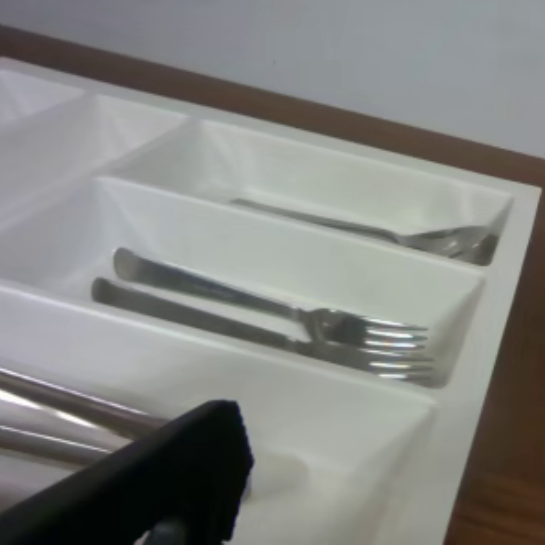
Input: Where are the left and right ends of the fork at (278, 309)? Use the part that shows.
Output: (110, 260) and (423, 350)
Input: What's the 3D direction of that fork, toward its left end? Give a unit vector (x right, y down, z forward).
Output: (-0.86, -0.27, 0.43)
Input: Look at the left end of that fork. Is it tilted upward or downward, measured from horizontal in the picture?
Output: Upward
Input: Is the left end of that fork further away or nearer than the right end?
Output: Further away
